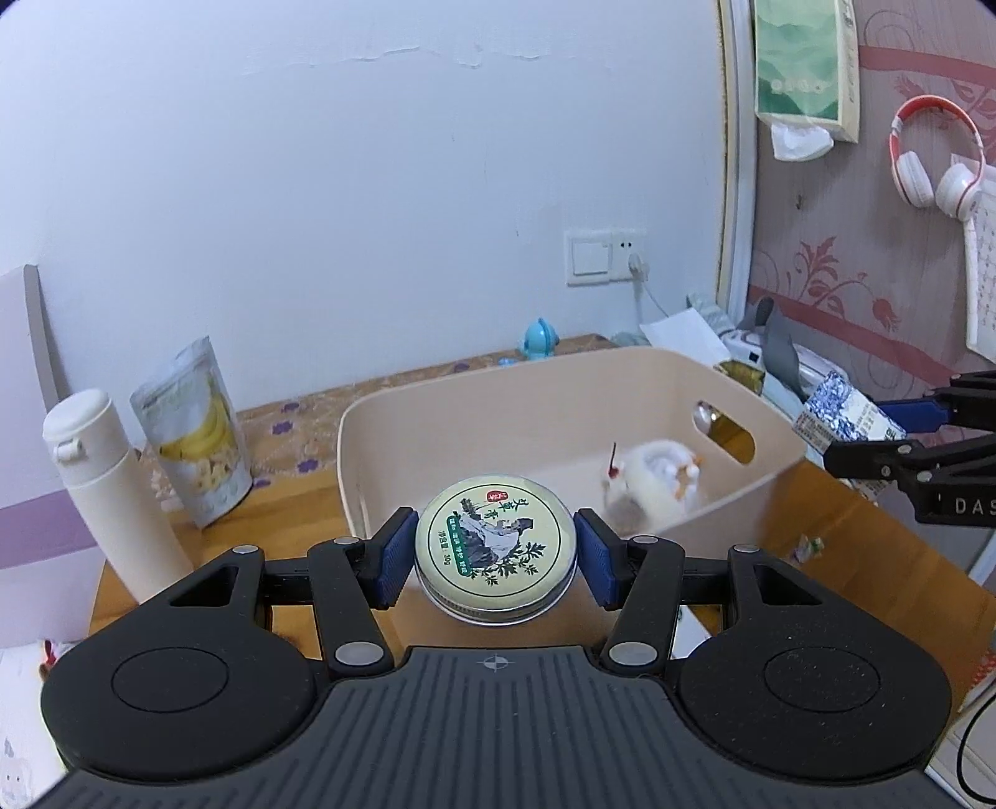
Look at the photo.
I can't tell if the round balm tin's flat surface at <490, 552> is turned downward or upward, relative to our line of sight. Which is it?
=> up
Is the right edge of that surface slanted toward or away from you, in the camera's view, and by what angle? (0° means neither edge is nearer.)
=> toward by 2 degrees
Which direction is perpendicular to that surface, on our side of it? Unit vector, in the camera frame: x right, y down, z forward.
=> [-0.01, -0.69, -0.72]
